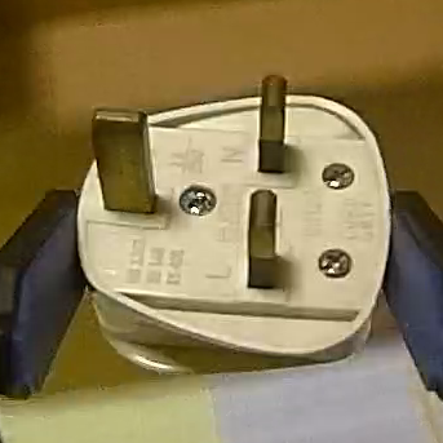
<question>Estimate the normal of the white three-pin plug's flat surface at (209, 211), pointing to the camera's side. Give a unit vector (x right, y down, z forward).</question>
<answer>x=-0.01, y=-0.42, z=-0.91</answer>
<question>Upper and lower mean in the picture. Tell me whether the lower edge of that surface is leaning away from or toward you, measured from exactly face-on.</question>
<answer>toward me</answer>
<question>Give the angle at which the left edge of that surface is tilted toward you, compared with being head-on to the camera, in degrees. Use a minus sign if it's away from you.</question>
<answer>-1</answer>
